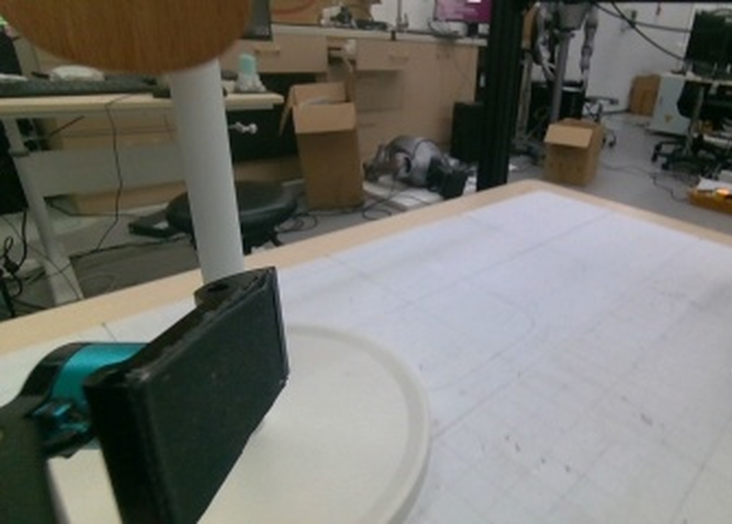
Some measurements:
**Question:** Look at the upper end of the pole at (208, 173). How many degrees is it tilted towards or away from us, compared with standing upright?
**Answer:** 2° away

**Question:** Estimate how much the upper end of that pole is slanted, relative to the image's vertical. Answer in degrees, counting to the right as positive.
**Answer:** -9

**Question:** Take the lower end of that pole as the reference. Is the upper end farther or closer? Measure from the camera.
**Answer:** closer

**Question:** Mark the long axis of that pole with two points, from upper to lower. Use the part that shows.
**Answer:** (189, 58) and (225, 278)

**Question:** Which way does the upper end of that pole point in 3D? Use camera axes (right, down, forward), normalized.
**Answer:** x=-0.03, y=-0.91, z=-0.41

